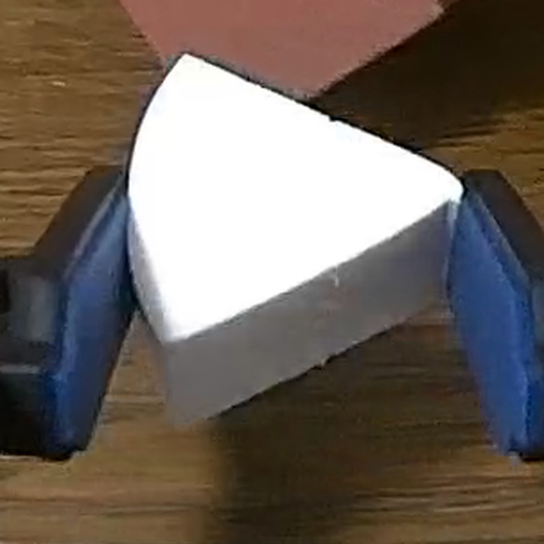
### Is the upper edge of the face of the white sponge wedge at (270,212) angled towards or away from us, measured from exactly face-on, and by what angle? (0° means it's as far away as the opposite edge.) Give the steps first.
Normal (right, down, forward): x=-0.12, y=-0.65, z=-0.75
Result: 44° away

